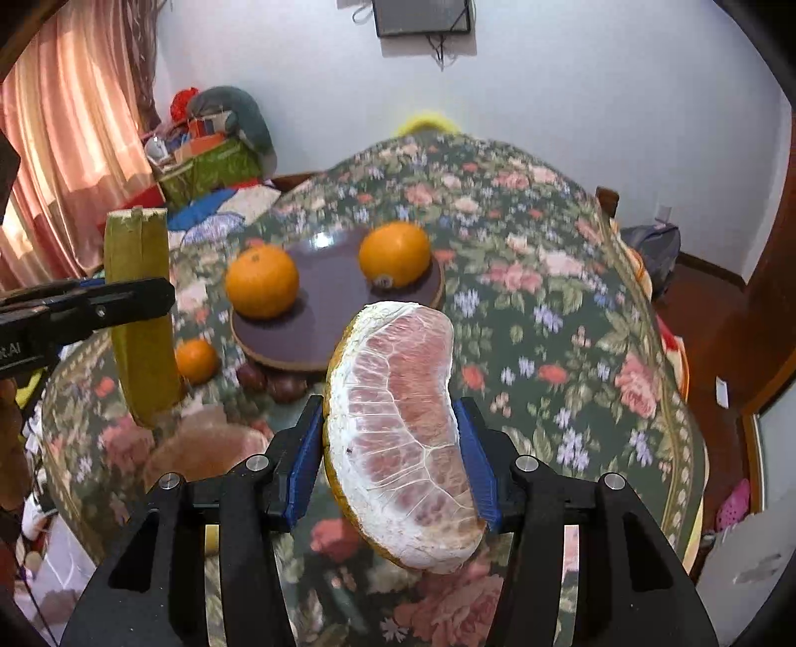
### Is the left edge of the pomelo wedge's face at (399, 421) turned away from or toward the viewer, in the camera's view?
toward the viewer

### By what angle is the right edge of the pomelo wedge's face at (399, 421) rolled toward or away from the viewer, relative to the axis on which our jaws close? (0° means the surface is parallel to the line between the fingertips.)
away from the viewer by 14°

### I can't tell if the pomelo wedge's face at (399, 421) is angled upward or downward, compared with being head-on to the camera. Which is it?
upward

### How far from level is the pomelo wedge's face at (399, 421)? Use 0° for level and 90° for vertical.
14°

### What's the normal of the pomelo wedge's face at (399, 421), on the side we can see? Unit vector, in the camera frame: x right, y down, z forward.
(0.26, -0.63, -0.73)

